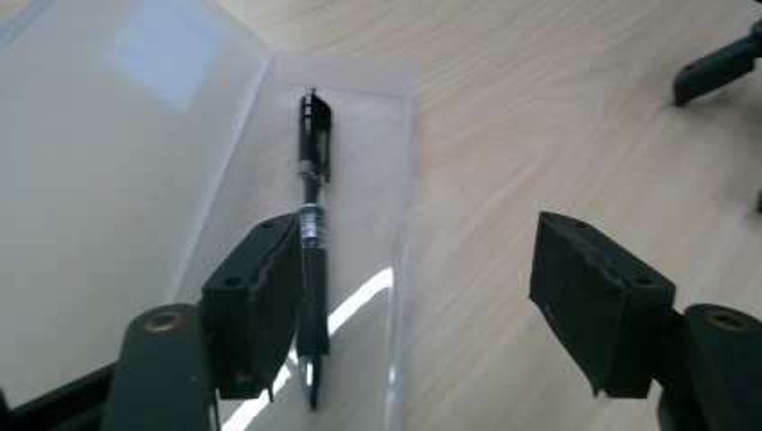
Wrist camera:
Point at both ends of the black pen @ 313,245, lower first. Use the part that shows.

312,410 and 315,88

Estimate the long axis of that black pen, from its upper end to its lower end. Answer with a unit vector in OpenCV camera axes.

[0.09, 0.83, -0.54]

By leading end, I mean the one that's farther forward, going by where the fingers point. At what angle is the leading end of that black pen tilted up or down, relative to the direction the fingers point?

39 degrees up

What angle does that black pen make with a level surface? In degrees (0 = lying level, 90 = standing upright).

0 degrees

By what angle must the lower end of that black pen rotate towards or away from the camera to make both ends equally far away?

turn it 34 degrees away from the camera

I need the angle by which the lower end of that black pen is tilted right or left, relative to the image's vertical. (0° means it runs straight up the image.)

0 degrees

